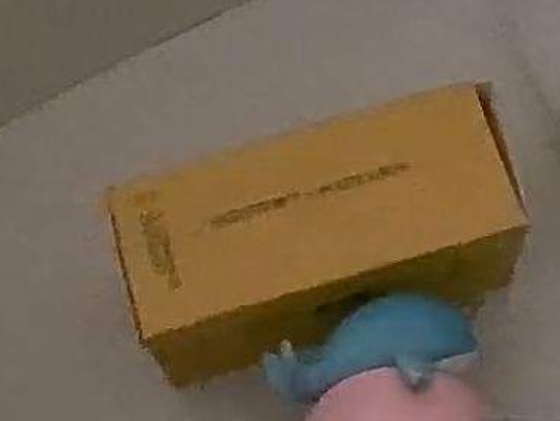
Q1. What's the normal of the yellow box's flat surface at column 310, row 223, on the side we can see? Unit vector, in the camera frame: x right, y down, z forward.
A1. [-0.08, -0.39, -0.92]

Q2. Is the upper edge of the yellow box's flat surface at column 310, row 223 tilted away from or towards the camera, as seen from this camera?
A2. away

